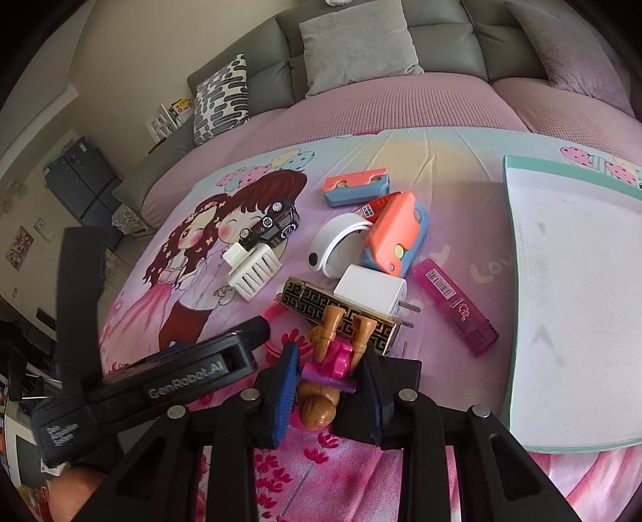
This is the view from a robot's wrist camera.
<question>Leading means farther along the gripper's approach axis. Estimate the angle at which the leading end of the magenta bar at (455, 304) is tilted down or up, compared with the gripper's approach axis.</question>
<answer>up by 30°</answer>
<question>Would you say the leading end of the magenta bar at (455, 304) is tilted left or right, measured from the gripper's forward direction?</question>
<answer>left</answer>
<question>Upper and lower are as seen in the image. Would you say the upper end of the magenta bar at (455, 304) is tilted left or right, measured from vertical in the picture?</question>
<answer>left</answer>
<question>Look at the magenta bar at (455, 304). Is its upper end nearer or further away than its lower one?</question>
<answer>further away</answer>
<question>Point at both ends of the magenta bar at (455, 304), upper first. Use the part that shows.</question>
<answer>(418, 262) and (488, 348)</answer>
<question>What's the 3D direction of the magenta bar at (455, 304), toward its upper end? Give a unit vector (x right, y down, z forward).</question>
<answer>x=-0.33, y=-0.60, z=0.73</answer>
